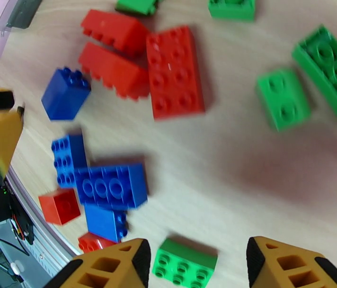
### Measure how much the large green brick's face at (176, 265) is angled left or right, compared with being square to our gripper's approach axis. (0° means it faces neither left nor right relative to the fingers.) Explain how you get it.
Normal (right, down, forward): [-0.33, -0.04, -0.94]
Fingers: [0.12, -0.43, 0.89]
Result: 13 deg left

